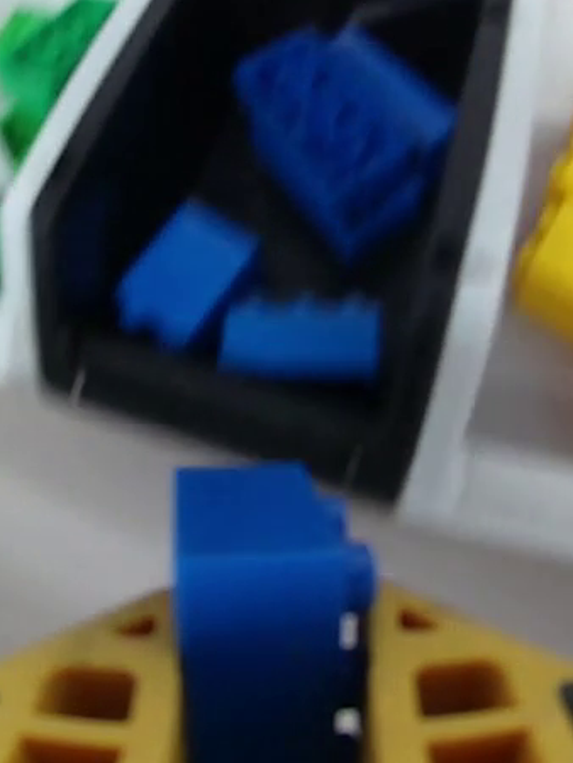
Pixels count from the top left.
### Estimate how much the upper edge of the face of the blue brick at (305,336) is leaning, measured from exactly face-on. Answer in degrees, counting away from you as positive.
19

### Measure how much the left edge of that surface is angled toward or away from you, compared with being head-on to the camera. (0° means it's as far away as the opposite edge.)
Away from me by 8 deg.

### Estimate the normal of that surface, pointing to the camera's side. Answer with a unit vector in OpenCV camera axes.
x=-0.15, y=-0.27, z=-0.95

